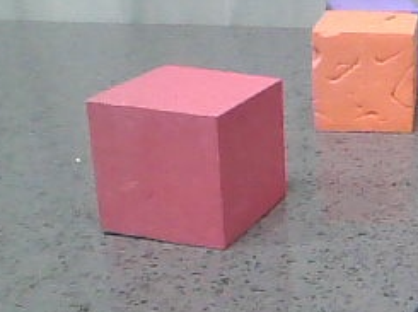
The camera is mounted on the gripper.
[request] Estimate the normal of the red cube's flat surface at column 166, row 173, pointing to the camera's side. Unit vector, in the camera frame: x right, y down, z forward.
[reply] [-0.52, 0.35, -0.78]
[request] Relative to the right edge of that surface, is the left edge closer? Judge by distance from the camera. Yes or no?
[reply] no
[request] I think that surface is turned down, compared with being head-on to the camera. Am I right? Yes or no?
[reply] yes
